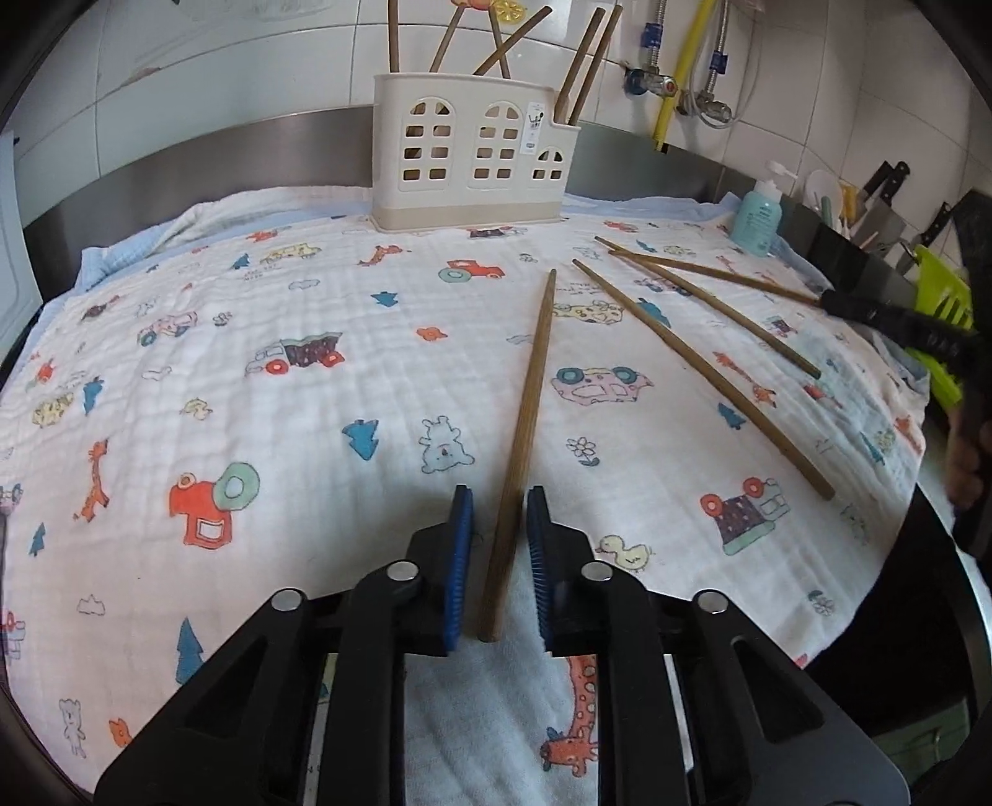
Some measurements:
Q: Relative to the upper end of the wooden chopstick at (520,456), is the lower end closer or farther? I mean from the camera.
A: Closer
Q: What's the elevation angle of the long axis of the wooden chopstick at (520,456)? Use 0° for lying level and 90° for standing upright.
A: 0°
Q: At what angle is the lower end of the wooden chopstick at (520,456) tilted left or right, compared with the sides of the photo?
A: Left by 11°
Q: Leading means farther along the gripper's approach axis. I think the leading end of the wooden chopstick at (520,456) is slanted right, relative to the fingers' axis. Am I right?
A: Yes
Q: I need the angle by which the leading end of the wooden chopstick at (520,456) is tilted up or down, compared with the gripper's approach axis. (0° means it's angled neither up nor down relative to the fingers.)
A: Up by 29°
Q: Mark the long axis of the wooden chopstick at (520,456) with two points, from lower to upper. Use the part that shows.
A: (483,641) and (552,269)
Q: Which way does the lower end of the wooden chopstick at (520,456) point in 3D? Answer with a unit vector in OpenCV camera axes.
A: [-0.19, 0.69, -0.70]
